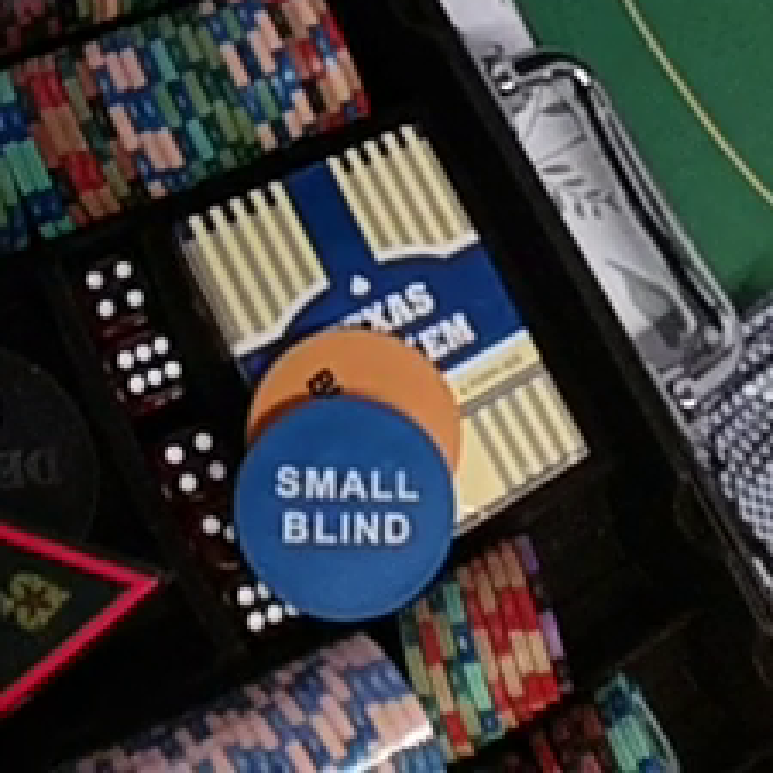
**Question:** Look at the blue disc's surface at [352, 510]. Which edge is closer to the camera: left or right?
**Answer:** Left

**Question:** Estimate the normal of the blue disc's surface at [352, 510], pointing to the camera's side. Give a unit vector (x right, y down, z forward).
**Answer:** x=0.34, y=-0.12, z=-0.93

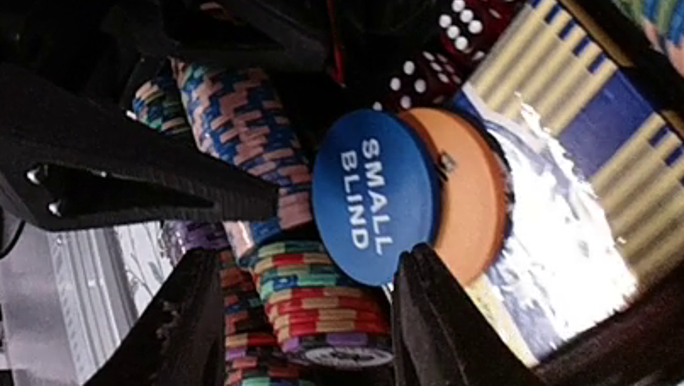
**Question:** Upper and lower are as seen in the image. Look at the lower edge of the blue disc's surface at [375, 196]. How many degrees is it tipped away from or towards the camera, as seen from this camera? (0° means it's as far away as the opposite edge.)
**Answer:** Away by 9 deg

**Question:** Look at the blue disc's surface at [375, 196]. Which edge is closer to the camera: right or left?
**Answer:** Right

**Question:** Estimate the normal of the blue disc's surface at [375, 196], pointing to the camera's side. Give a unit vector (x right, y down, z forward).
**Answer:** x=-0.77, y=0.09, z=-0.63

